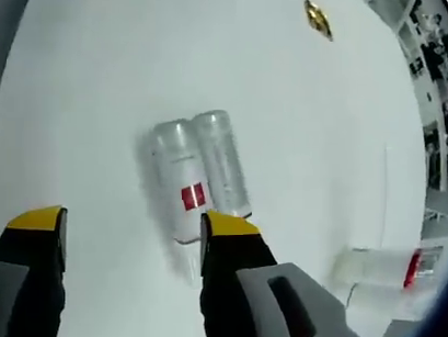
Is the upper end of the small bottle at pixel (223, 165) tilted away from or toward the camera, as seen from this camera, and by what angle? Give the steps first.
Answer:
Ends: upper (208, 111); lower (235, 220)
Axis, lower to upper (right, down, forward): (-0.26, -0.96, -0.06)
Result: 3 degrees toward the camera
